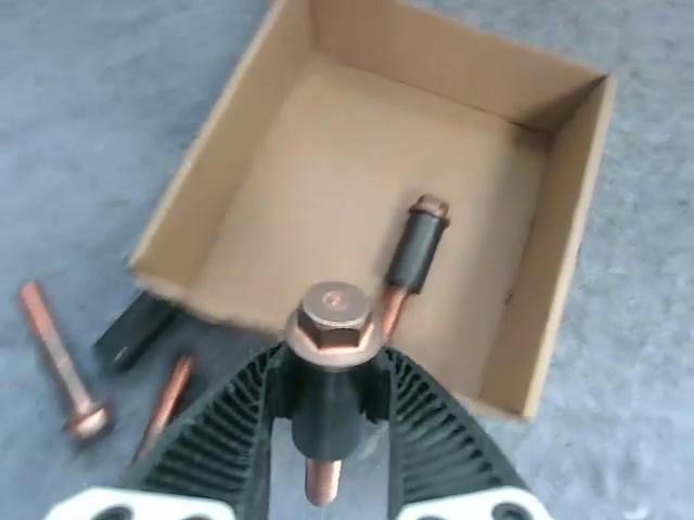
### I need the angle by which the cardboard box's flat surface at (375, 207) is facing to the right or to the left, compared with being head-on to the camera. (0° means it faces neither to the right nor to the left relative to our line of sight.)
6 degrees right

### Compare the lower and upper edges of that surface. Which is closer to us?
lower

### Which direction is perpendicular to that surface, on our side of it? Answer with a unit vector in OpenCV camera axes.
(0.04, -0.31, -0.95)

